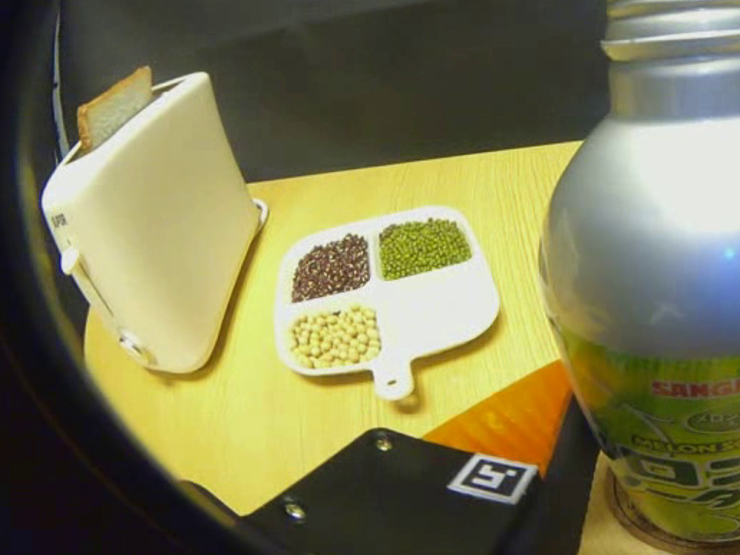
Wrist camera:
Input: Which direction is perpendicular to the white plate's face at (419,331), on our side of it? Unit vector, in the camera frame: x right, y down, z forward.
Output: x=-0.34, y=-0.71, z=-0.62
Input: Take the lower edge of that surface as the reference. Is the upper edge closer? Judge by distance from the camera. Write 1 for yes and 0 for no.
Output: 0
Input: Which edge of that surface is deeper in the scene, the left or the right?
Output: Left
